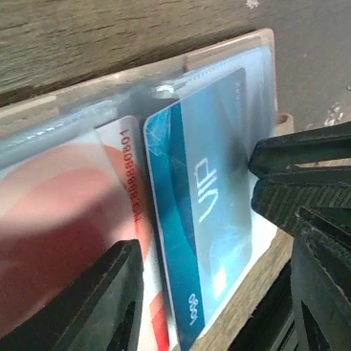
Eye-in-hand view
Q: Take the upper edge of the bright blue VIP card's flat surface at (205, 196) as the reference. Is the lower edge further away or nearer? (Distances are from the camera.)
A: Further away
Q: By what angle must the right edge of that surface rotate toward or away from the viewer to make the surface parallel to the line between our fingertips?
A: Turn it 55° toward the viewer
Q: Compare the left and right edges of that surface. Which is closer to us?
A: Left
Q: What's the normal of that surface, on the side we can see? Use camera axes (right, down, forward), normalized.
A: (0.75, 0.22, -0.62)
